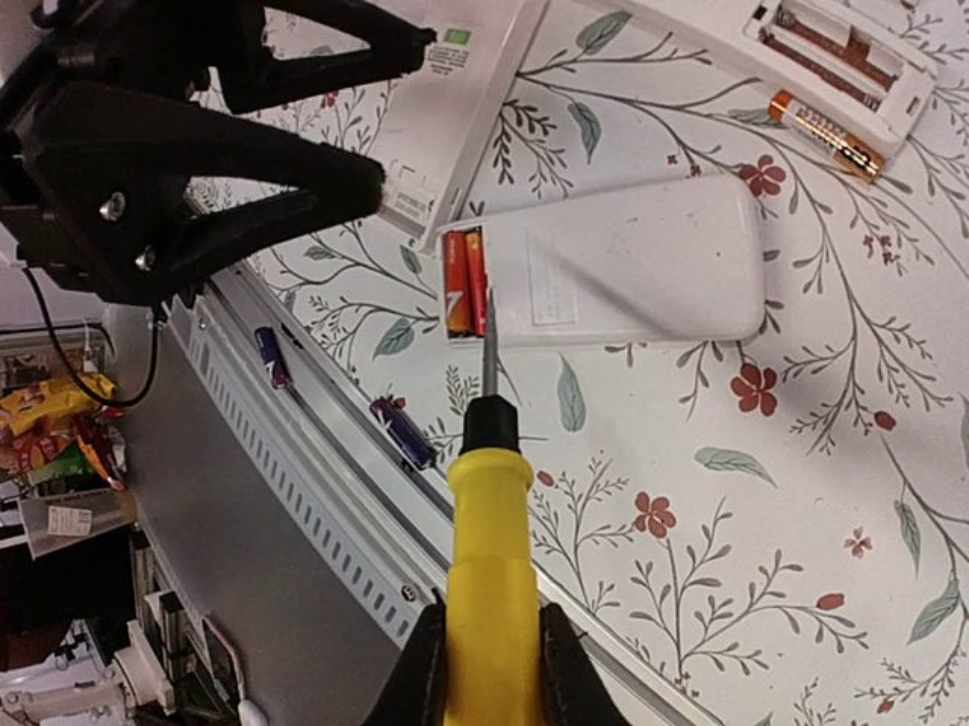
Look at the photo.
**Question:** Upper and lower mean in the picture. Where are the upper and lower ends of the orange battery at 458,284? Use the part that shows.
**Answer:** 454,231 and 461,336

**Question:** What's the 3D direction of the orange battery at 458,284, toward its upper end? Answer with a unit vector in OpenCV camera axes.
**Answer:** x=-0.07, y=-1.00, z=0.02

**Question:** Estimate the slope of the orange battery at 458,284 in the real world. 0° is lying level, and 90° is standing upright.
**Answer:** 4 degrees

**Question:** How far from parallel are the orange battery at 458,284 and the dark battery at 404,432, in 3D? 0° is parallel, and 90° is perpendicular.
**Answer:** 44 degrees

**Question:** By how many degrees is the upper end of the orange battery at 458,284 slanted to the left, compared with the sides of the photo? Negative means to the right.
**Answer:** 4

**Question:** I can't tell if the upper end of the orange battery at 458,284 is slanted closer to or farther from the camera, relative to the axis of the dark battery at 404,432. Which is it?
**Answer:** closer to the camera

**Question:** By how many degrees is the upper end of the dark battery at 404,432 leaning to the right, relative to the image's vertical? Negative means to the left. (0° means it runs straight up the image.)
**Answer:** -37

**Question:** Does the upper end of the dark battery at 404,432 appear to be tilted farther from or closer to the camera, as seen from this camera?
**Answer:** farther from the camera

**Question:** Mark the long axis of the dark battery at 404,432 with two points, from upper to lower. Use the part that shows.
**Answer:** 378,398 and 430,466

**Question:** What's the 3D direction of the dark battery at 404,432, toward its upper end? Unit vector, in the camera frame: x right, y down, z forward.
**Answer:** x=-0.62, y=-0.67, z=0.41

